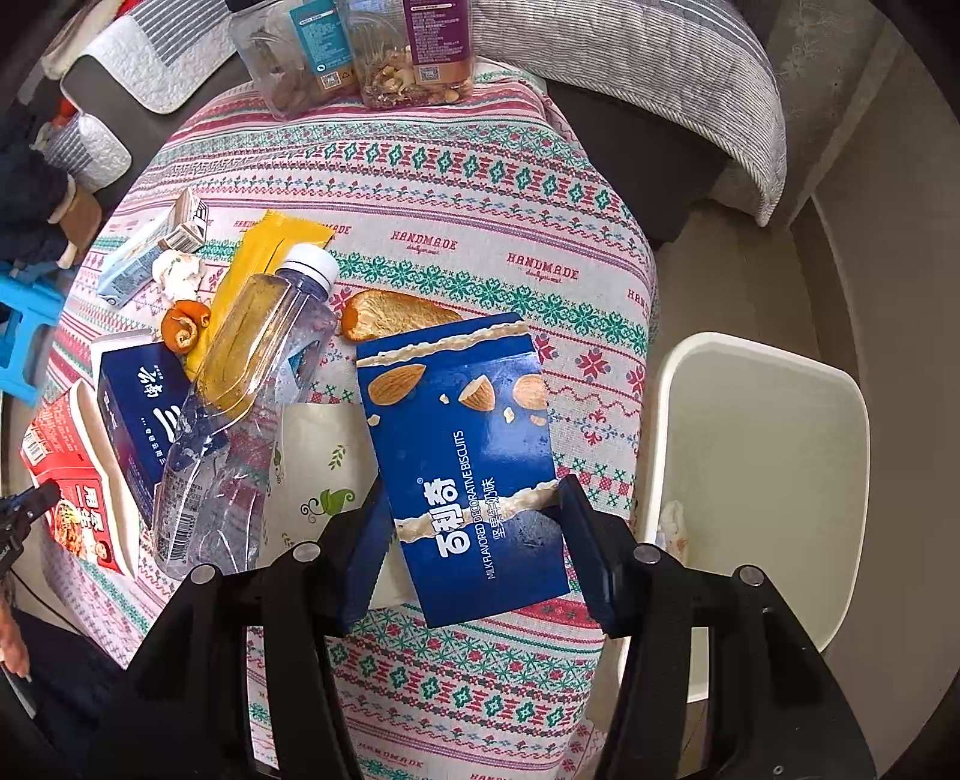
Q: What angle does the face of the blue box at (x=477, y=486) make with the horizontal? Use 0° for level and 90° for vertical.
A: 18 deg
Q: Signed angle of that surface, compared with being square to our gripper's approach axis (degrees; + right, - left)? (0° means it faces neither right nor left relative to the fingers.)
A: 6
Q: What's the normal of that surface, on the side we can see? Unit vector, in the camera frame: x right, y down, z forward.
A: x=0.11, y=0.07, z=-0.99
